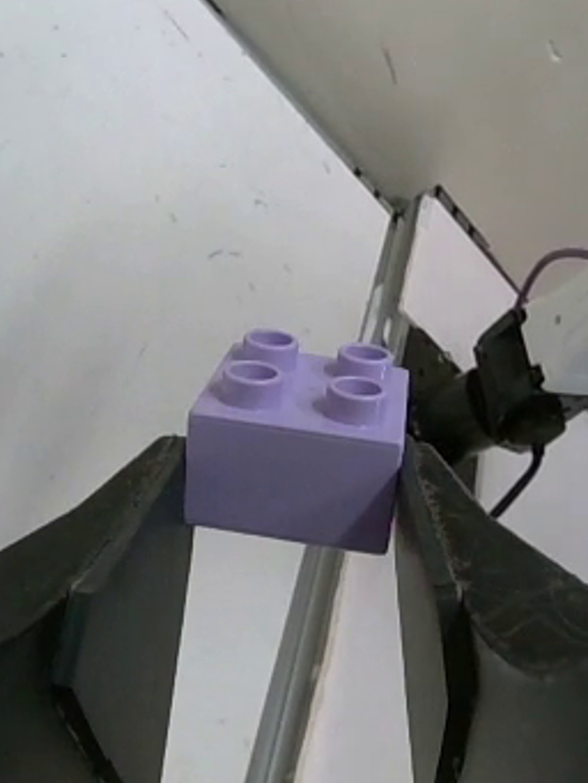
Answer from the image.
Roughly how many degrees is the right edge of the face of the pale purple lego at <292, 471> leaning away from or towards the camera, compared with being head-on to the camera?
Towards the camera by 9 deg.
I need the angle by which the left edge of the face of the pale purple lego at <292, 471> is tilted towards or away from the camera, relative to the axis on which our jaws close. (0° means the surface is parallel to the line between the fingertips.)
Away from the camera by 5 deg.
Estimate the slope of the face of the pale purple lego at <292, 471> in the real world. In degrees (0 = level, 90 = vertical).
71 deg.
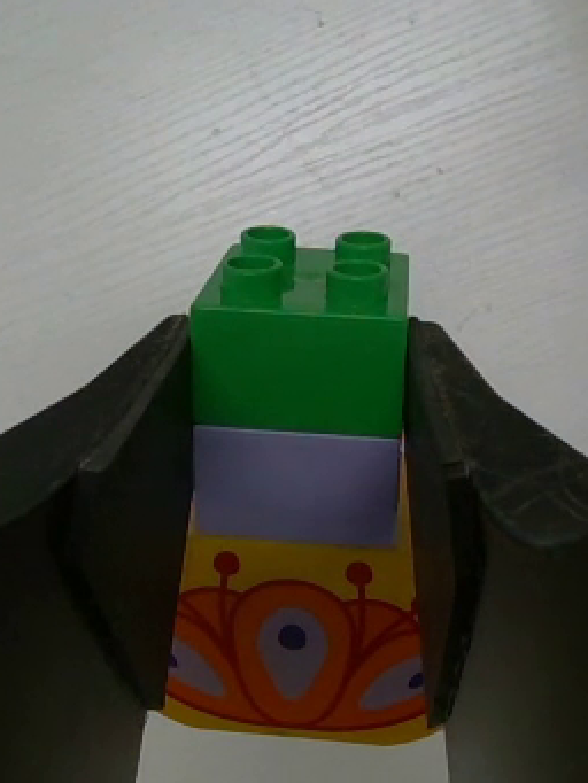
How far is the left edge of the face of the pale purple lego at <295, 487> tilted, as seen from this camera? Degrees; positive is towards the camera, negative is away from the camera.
-6
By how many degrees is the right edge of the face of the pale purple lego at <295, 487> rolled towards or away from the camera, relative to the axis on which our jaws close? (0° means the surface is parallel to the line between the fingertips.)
Towards the camera by 2 deg.
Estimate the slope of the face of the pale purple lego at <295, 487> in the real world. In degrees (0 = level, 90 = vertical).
18 deg.
